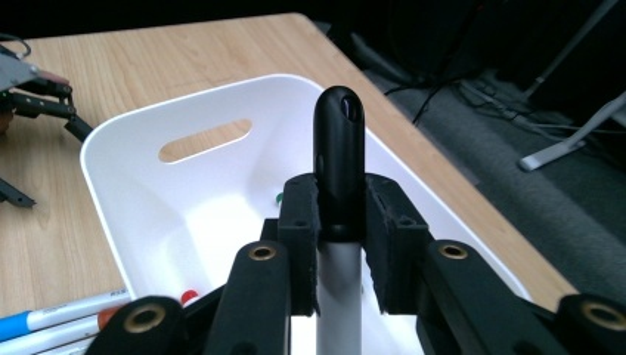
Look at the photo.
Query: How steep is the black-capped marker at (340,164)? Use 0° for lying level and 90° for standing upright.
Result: 32 degrees.
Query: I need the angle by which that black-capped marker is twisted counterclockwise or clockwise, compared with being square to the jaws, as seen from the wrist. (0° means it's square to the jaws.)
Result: CCW by 2 degrees.
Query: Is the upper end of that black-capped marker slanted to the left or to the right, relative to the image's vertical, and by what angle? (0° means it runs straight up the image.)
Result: Left by 2 degrees.
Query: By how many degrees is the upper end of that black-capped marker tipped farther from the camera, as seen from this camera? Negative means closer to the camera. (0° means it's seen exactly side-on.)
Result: 6
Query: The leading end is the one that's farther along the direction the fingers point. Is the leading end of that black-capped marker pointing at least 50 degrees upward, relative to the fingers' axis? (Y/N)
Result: Y
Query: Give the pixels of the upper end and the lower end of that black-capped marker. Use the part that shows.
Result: (337,86) and (342,242)
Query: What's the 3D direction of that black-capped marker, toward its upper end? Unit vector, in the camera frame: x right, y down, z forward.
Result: x=-0.02, y=-1.00, z=0.07
